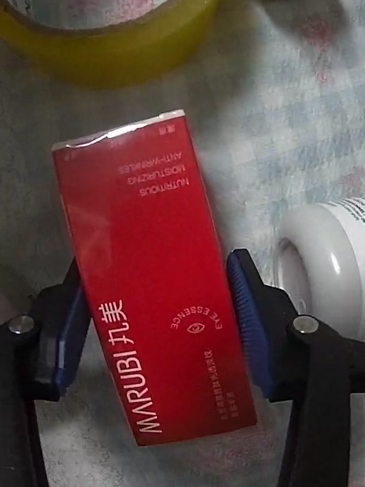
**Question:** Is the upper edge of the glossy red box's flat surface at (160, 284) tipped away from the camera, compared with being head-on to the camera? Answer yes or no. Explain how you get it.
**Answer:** Normal (right, down, forward): x=0.04, y=0.14, z=-0.99
Result: no

